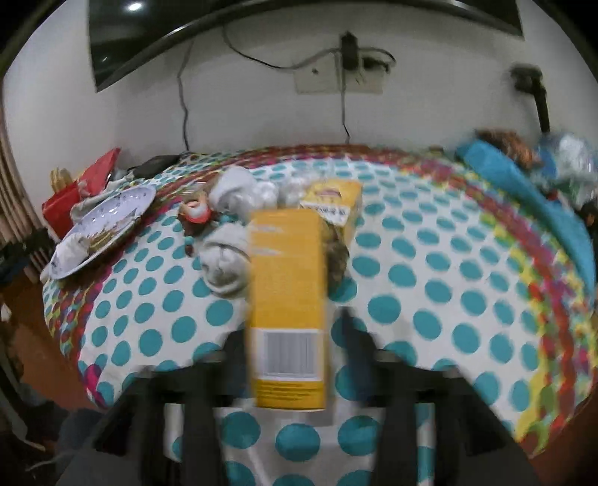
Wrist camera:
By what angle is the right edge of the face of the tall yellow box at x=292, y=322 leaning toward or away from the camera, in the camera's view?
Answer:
6° toward.
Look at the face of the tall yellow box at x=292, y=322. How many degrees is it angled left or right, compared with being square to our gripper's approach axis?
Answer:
5° left.
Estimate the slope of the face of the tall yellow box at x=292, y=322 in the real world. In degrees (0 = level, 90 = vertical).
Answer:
28°.
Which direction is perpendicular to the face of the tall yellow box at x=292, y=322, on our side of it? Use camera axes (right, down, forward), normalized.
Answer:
x=-0.07, y=-0.36, z=-0.93
